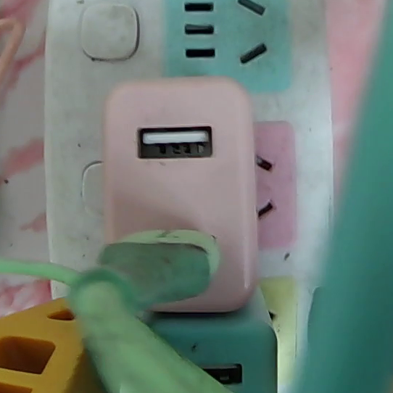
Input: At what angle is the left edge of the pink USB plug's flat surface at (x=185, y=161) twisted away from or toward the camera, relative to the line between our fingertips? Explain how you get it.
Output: Normal (right, down, forward): x=-0.05, y=0.06, z=-1.00
Line between the fingertips: x=1.00, y=-0.01, z=0.02
Result: away by 4°
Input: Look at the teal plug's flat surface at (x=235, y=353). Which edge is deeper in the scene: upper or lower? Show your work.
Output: Normal (right, down, forward): x=-0.01, y=0.19, z=-0.98
Result: lower
